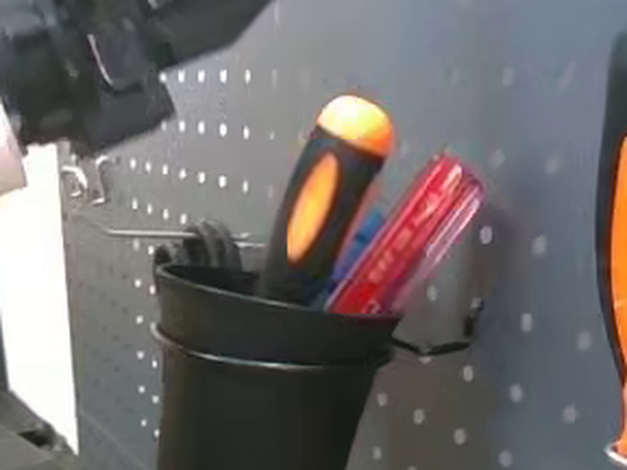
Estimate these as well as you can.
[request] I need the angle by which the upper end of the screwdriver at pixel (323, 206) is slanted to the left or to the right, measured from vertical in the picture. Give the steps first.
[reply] Ends: upper (366, 100); lower (284, 305)
Result: 22° right
